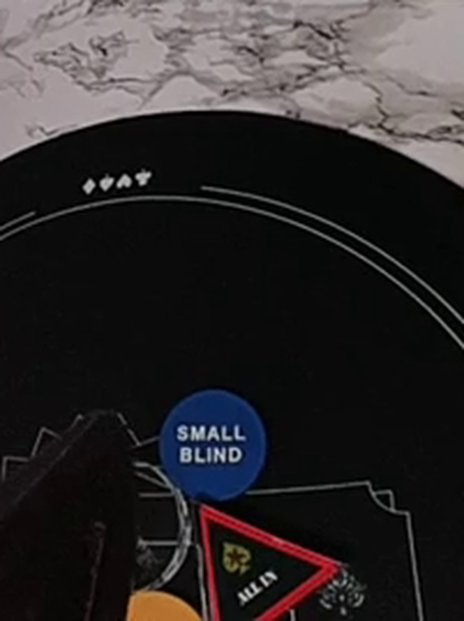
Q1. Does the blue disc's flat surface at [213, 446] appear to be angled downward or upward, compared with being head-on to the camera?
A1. up

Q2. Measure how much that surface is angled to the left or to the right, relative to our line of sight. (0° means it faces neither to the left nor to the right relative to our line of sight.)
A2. left by 25 degrees

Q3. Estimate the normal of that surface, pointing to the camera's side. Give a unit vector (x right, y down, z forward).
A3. [-0.39, -0.34, -0.86]

